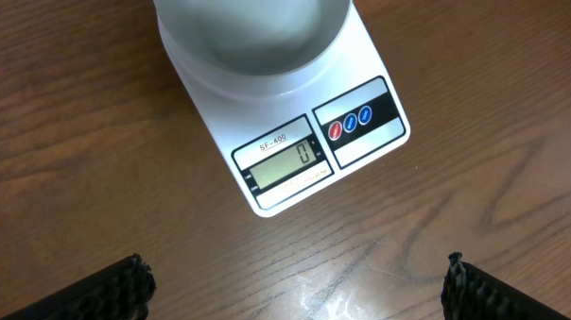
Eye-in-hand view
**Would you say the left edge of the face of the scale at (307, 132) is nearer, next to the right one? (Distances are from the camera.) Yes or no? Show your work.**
Normal (right, down, forward): (0.14, 0.05, -0.99)
Result: Yes

